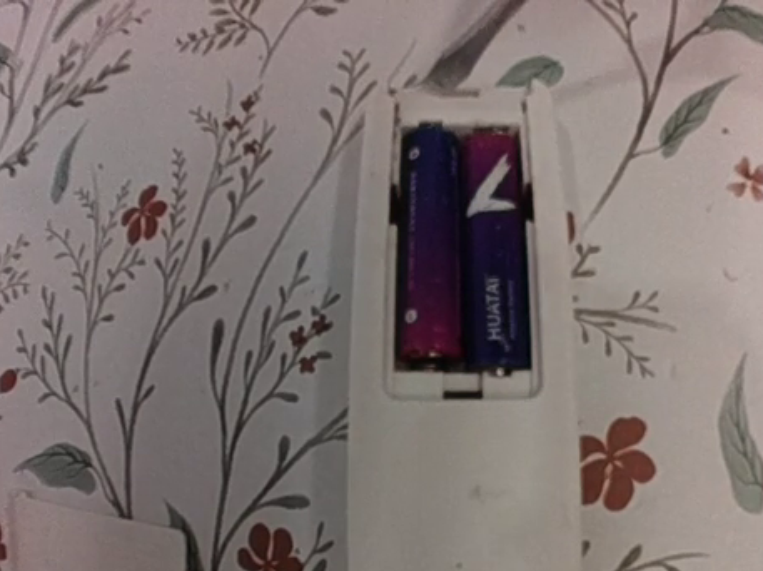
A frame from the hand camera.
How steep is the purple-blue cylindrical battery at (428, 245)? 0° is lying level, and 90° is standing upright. 8 degrees
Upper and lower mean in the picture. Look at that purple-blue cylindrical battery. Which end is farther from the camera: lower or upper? upper
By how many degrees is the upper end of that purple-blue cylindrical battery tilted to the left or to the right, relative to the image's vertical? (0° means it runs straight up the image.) 1 degree right
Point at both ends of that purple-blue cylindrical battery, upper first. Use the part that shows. (431, 124) and (426, 366)
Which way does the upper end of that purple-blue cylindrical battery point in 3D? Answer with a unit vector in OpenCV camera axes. x=0.04, y=-0.93, z=0.36
